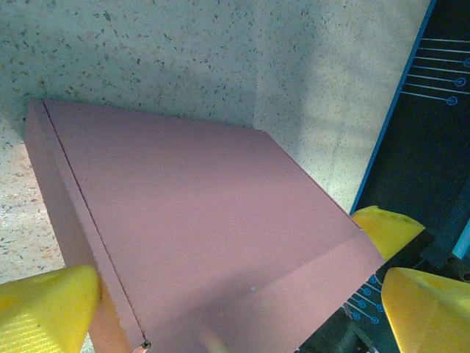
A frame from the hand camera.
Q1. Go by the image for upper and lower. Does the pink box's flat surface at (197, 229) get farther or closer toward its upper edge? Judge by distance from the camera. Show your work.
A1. Normal (right, down, forward): (0.49, -0.71, -0.51)
Result: Farther.

